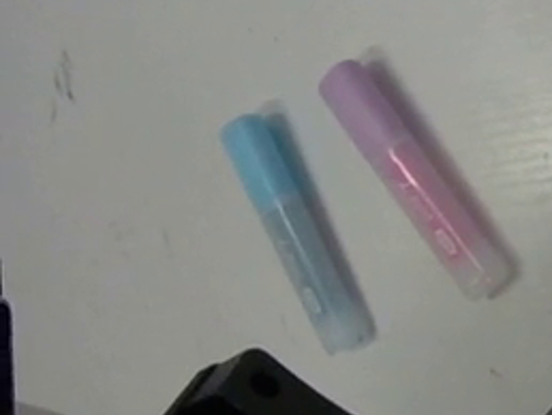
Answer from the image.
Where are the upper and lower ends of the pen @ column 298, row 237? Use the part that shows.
column 242, row 116 and column 351, row 350
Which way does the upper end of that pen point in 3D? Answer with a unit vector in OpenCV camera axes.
(-0.37, -0.91, 0.18)
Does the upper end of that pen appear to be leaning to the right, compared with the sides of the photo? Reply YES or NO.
NO
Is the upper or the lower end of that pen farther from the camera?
upper
